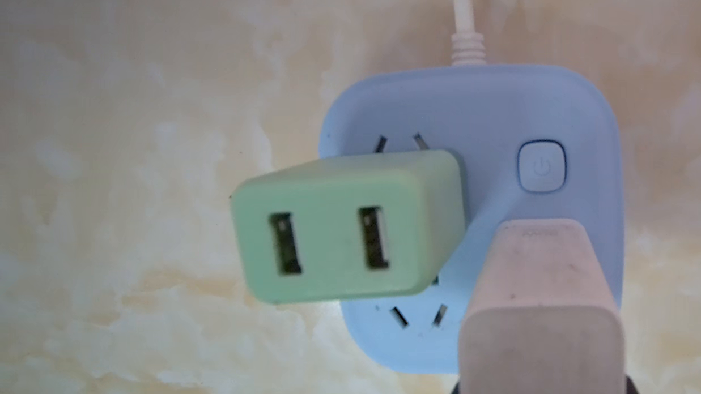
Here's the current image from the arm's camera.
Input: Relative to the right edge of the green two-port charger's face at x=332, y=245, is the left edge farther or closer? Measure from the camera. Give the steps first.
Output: Normal (right, down, forward): (-0.36, 0.14, -0.92)
Result: farther
